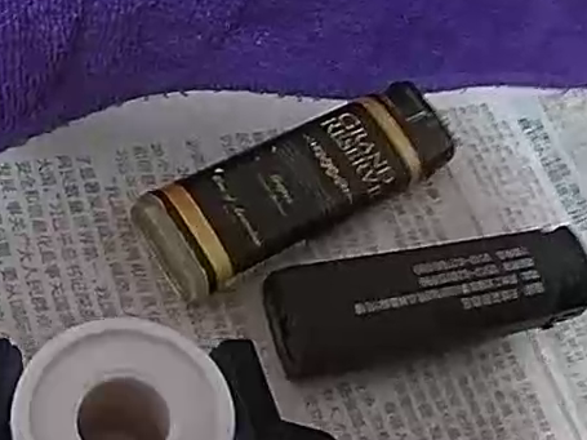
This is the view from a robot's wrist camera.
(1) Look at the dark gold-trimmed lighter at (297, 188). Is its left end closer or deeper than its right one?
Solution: closer
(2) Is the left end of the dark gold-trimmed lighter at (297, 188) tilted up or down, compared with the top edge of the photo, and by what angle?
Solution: 28° down
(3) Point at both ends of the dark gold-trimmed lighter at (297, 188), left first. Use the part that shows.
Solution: (153, 261) and (439, 112)
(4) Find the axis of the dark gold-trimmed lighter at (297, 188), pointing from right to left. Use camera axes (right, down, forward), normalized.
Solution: (-0.71, 0.38, -0.59)
